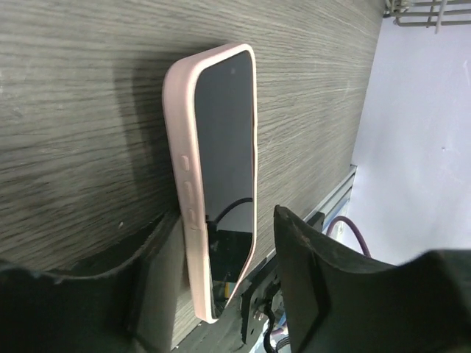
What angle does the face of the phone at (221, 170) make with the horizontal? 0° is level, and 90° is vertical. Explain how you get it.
Normal (right, down, forward): (0.90, 0.18, -0.40)
Up: (0.82, 0.26, -0.51)
Result: 9 degrees

